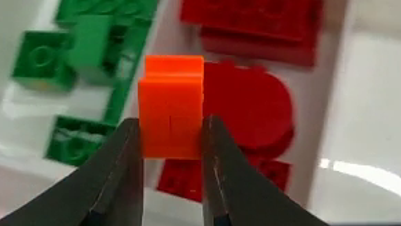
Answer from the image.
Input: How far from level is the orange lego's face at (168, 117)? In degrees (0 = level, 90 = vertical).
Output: 46 degrees.
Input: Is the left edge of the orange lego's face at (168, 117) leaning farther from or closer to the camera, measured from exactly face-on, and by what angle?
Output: Closer to the camera by 7 degrees.
